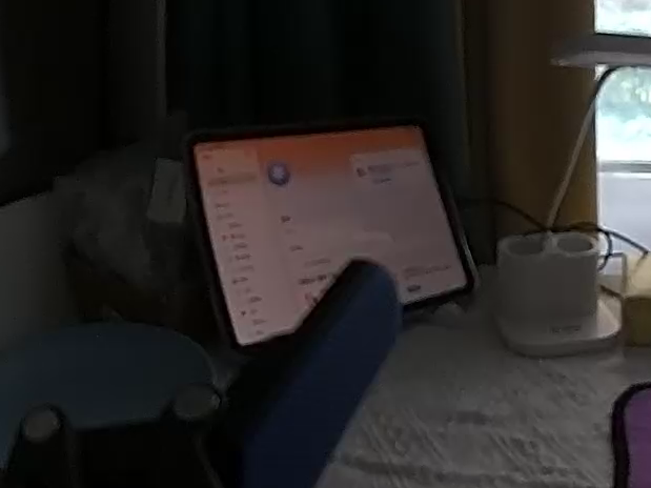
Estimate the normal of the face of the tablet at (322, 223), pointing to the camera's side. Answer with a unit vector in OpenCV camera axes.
(0.35, -0.20, -0.92)
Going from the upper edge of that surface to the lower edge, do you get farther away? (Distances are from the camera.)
no
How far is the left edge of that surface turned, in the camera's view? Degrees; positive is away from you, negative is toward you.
-21
